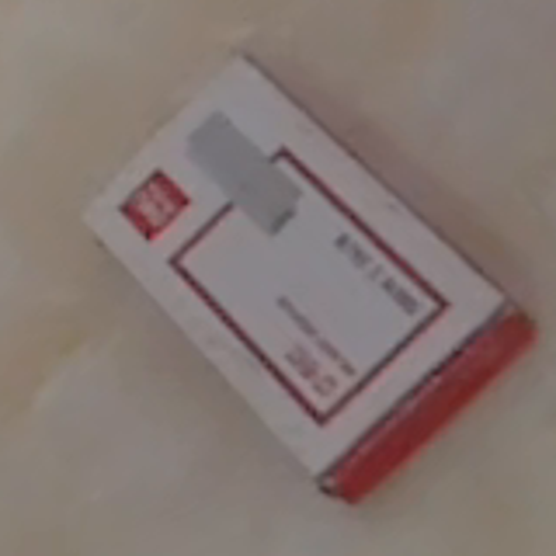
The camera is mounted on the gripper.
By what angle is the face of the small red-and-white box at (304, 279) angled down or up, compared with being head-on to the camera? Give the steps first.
Normal (right, down, forward): (-0.39, -0.42, -0.82)
Result: Up by 27°.
